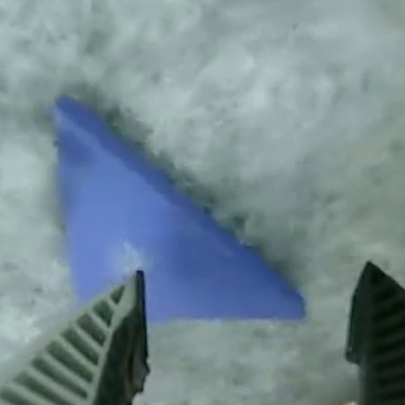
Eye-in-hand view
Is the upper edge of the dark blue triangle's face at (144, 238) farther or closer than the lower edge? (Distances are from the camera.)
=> closer
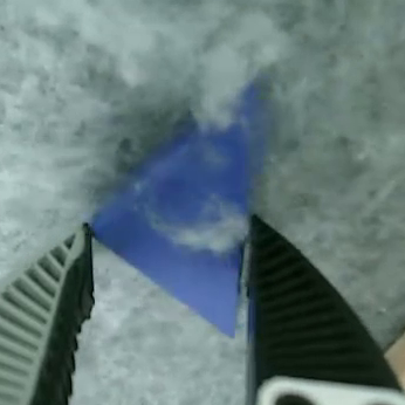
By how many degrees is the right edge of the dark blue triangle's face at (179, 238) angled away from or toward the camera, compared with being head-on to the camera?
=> 2° away
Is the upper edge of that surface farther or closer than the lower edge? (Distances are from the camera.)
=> closer
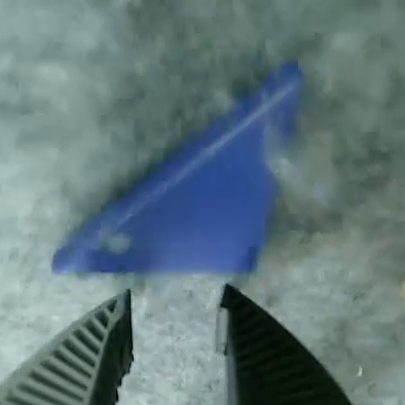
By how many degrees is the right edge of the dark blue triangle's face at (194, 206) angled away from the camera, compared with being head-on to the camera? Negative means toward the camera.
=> 10
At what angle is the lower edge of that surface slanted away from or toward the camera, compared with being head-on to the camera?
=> 35° away
